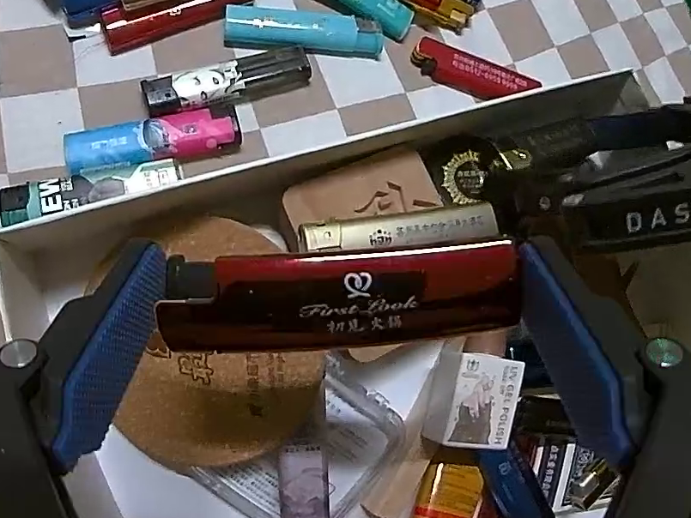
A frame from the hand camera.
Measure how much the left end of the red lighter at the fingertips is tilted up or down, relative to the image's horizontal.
4 deg down
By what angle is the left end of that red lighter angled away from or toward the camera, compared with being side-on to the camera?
0 deg
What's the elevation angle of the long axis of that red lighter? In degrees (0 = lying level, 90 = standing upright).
14 deg
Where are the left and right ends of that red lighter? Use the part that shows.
(x=157, y=307) and (x=520, y=283)
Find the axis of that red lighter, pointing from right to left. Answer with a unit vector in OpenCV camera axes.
x=-1.00, y=0.07, z=-0.01
